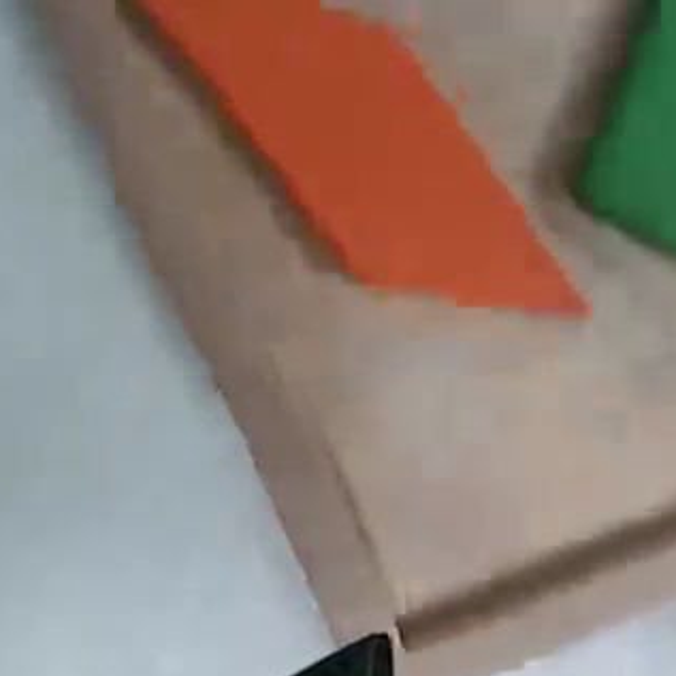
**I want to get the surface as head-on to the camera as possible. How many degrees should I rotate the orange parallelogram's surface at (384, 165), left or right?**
Turn it 4° left

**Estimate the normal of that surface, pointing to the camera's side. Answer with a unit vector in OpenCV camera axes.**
[0.03, 0.11, -0.99]

